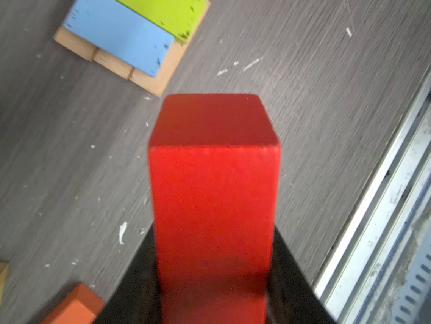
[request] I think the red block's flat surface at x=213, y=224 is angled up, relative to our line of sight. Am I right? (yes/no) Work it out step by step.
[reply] Normal (right, down, forward): x=0.06, y=0.57, z=-0.82
Result: No
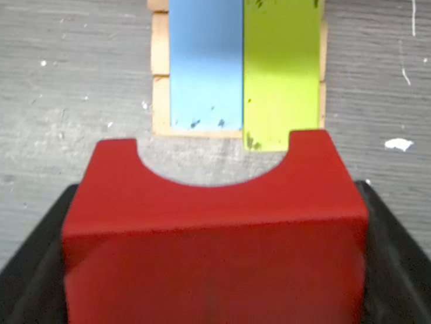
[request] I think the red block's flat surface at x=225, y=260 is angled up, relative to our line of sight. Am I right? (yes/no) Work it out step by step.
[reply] Normal (right, down, forward): x=0.03, y=0.59, z=-0.81
Result: No
